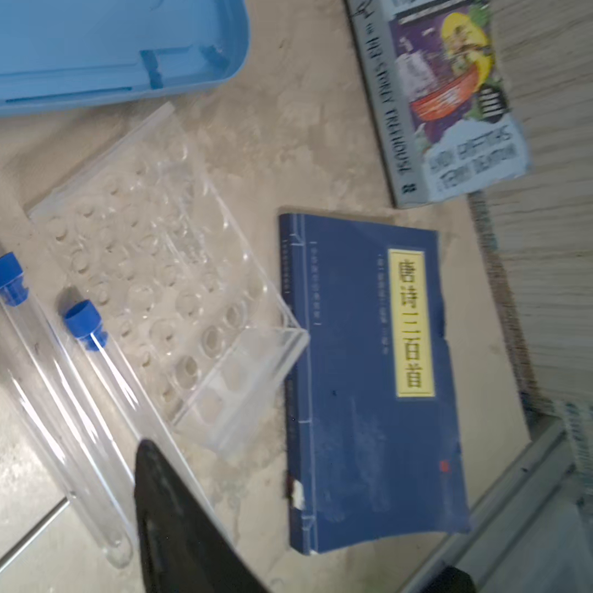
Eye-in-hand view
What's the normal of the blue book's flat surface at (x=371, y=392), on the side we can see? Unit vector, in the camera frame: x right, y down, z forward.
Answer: x=0.76, y=-0.03, z=-0.65
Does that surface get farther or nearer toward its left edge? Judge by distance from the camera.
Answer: nearer
